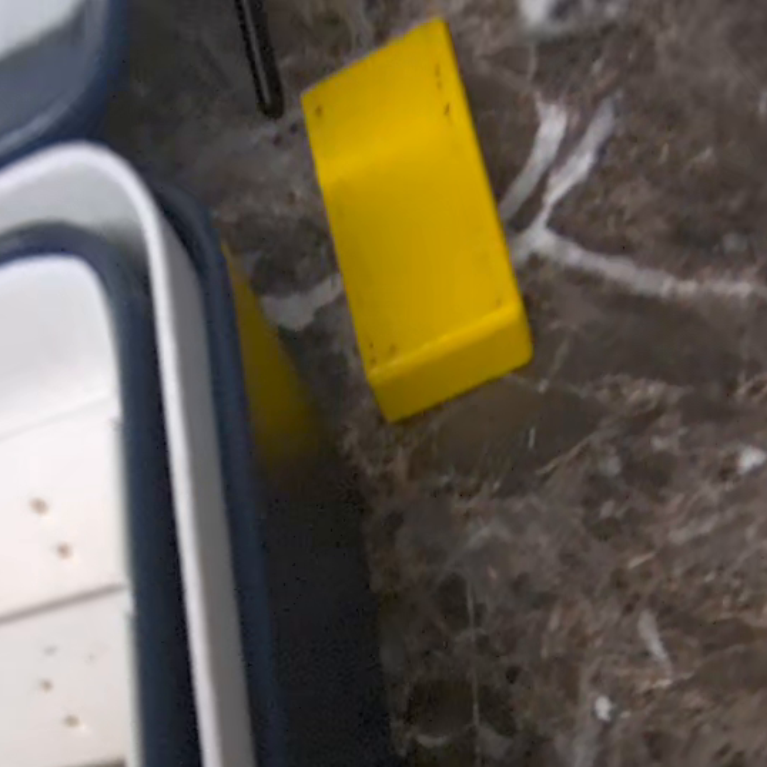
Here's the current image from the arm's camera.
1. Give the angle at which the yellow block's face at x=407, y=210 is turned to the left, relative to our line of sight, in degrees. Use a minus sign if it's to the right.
17
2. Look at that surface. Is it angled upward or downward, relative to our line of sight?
Up.
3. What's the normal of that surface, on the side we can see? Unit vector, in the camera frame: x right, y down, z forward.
[-0.25, -0.51, -0.82]
